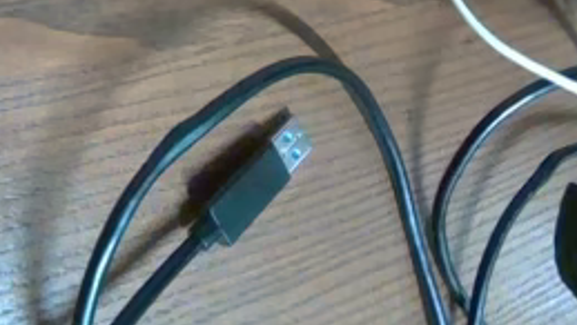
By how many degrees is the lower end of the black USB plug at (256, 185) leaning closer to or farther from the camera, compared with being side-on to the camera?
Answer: Closer to the camera by 29 deg.
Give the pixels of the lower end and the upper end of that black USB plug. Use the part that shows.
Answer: (204, 242) and (306, 129)
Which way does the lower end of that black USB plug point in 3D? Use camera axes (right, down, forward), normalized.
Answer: x=-0.58, y=0.63, z=-0.52
